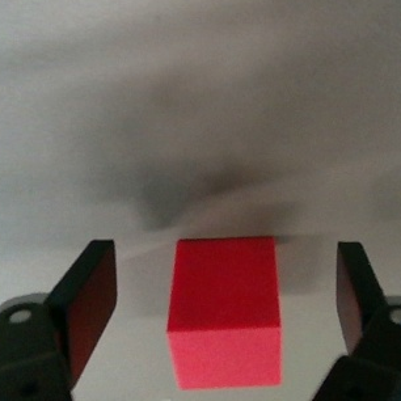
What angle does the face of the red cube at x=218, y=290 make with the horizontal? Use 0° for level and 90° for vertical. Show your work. Normal (right, down, forward): x=-0.06, y=-0.74, z=-0.67
Up: x=-0.07, y=0.70, z=-0.71
Result: 88 degrees
